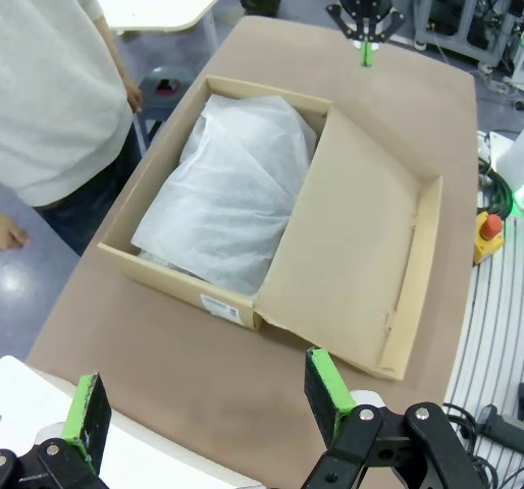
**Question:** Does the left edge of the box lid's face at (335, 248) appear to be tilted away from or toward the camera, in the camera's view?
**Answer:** Toward

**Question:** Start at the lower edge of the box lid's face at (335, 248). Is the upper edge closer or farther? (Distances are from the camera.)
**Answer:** Farther

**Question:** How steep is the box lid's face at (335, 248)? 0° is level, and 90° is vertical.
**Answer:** 35°

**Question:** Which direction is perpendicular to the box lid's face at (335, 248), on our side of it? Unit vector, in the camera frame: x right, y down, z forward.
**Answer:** [0.51, -0.16, -0.84]

